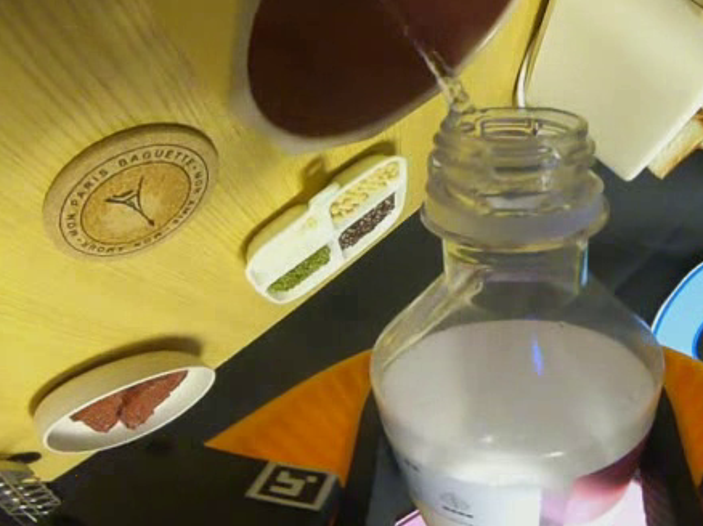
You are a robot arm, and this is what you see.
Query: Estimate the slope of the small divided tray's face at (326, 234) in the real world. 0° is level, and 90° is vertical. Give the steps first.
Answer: Normal (right, down, forward): x=0.66, y=0.67, z=-0.35
Up: x=0.70, y=0.68, z=-0.23
Result: 7 degrees.
